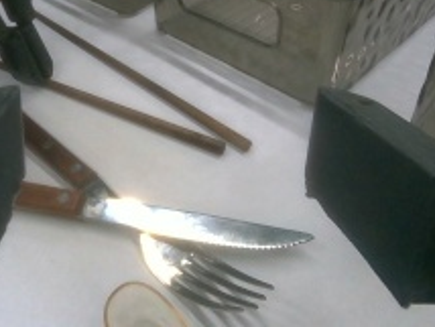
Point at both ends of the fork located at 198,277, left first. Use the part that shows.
135,248 and 266,308
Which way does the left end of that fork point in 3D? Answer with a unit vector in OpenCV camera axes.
(-0.93, -0.29, 0.24)
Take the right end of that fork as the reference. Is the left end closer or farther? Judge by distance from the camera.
Farther
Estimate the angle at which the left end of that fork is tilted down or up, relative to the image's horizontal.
Up by 25 degrees
